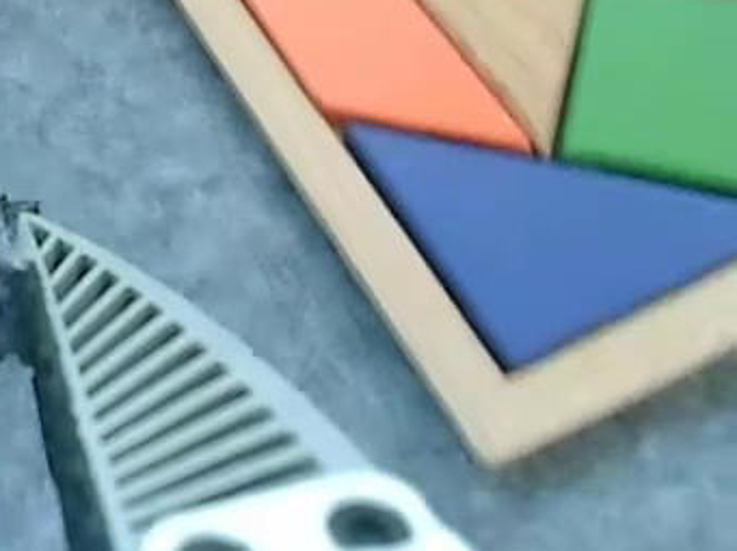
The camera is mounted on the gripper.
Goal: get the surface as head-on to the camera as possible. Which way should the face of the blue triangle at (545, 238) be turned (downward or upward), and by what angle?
turn it 19° down

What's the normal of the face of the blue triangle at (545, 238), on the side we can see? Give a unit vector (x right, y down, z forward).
(-0.02, -0.28, -0.96)

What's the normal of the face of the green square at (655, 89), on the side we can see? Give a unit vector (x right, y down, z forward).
(0.01, -0.30, -0.95)

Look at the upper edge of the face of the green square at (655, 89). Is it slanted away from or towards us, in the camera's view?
away

